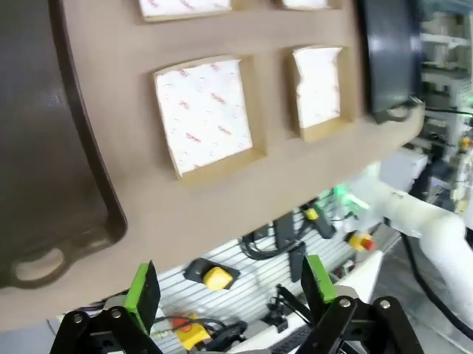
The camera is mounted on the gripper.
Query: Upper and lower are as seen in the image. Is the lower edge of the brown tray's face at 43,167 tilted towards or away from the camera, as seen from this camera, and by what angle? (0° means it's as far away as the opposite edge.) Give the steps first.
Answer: Normal (right, down, forward): x=0.48, y=0.33, z=-0.81
Result: 18° away
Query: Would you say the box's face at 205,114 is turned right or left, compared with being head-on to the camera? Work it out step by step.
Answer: Normal (right, down, forward): x=0.51, y=0.32, z=-0.80
Result: right
